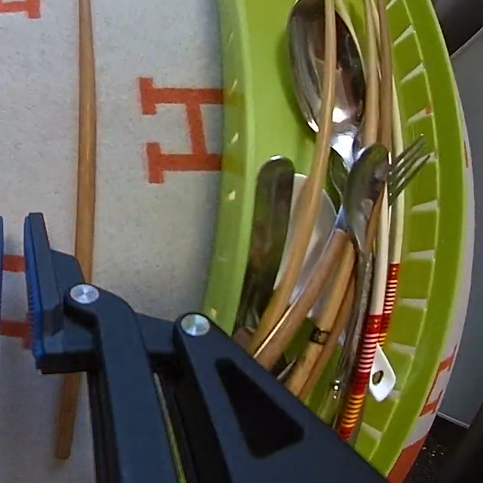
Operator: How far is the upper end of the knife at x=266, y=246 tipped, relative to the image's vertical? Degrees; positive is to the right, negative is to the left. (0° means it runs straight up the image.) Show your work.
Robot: Ends: upper x=276, y=156; lower x=245, y=334
Result: 10
